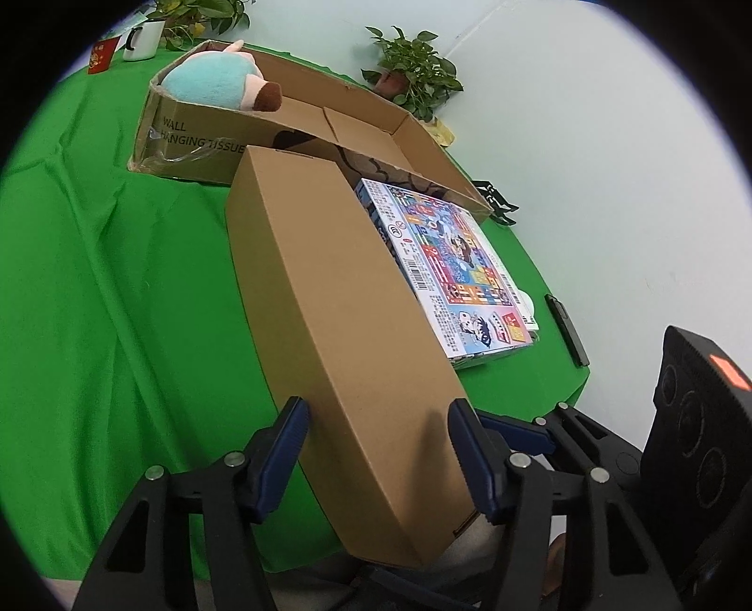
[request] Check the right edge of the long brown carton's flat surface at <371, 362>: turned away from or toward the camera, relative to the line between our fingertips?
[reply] away from the camera
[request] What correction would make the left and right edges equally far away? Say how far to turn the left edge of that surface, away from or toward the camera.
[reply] turn it away from the camera by 33 degrees
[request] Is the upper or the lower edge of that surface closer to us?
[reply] the lower edge
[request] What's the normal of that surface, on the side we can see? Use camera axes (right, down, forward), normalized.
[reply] x=0.51, y=-0.56, z=-0.65
